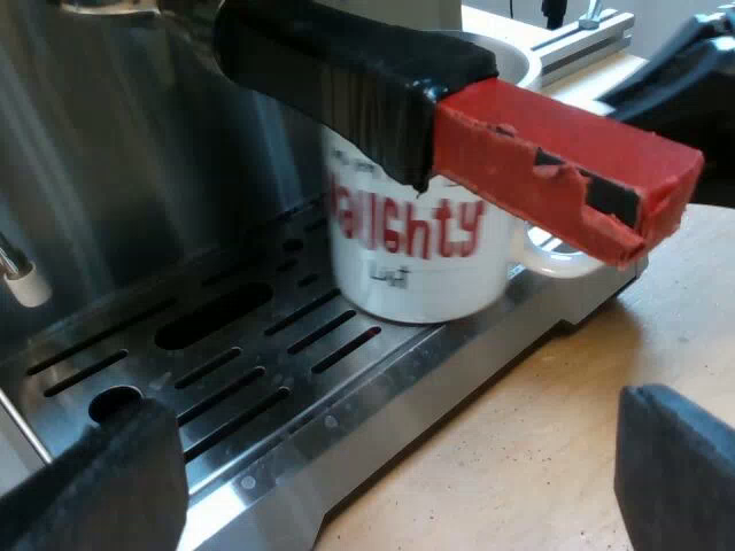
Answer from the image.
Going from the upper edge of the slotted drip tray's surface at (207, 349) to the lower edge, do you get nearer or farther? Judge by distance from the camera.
Nearer
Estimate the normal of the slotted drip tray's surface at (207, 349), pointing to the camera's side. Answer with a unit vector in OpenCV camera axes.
[-0.01, -0.78, -0.63]
